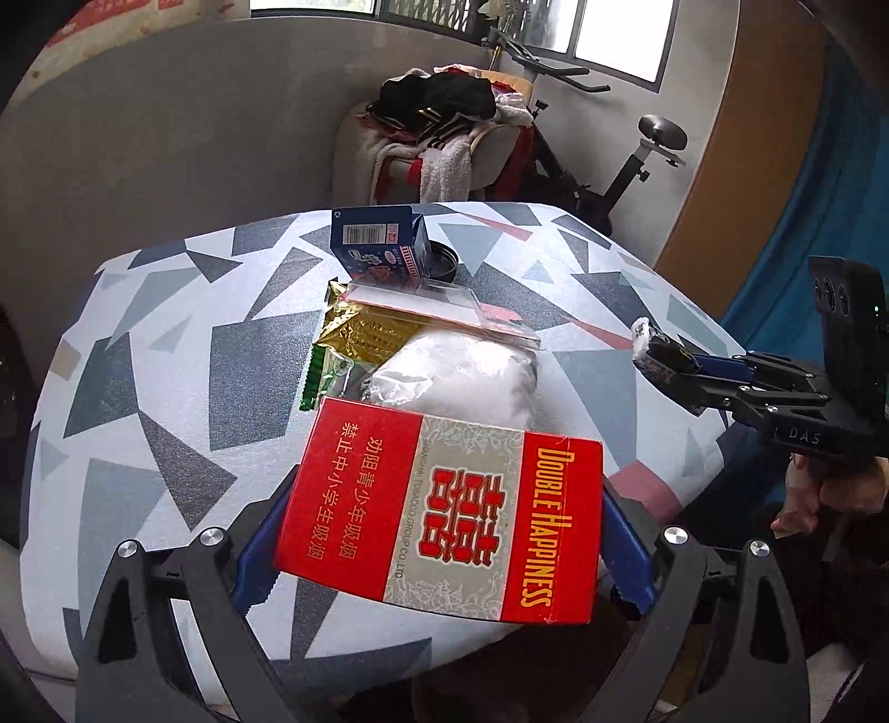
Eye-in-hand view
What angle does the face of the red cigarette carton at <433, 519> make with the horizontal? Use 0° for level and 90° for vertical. 10 degrees
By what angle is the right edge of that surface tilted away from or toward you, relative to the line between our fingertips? 0 degrees
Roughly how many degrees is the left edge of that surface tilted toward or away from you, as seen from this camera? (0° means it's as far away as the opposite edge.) 0 degrees
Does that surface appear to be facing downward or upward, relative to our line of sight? Up
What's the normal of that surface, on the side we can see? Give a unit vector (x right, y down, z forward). [0.03, -0.57, -0.82]
